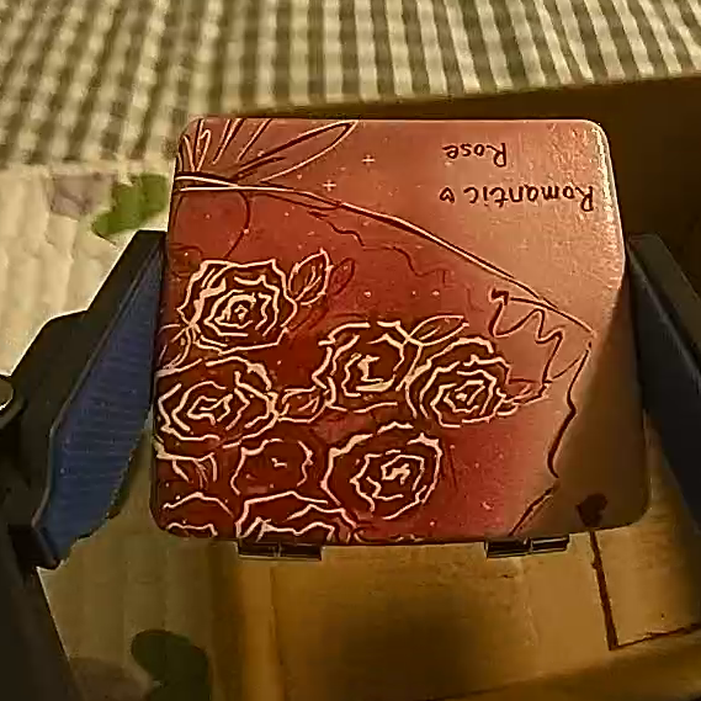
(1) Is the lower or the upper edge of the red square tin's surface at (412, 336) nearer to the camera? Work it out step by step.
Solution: Normal (right, down, forward): (0.06, -0.15, -0.99)
Result: lower
